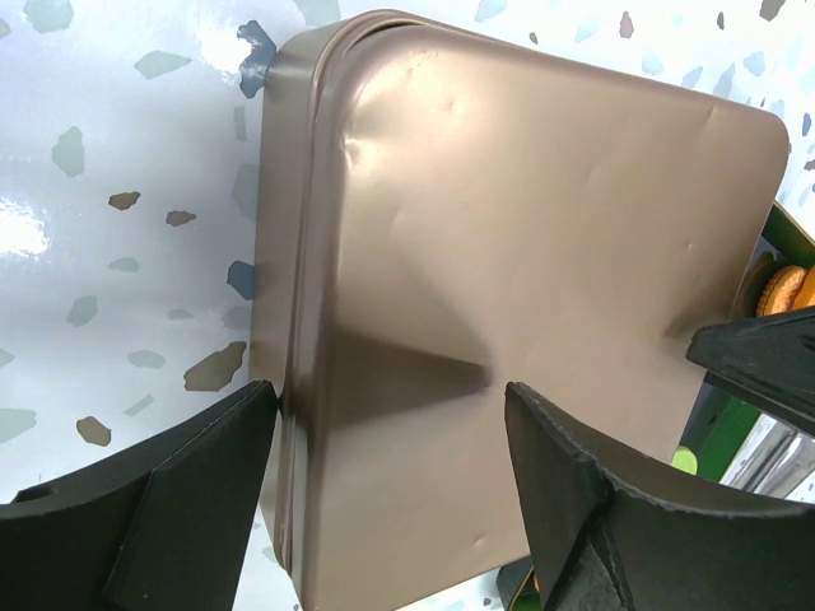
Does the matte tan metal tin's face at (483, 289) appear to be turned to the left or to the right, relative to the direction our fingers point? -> right
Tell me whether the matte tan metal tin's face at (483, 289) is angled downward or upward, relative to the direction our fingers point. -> up
